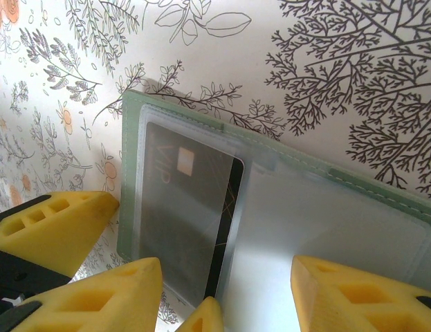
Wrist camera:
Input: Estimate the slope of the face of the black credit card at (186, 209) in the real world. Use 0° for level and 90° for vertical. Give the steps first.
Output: Normal (right, down, forward): (-0.61, 0.22, -0.76)
Up: (-0.61, 0.22, -0.76)
Result: 0°
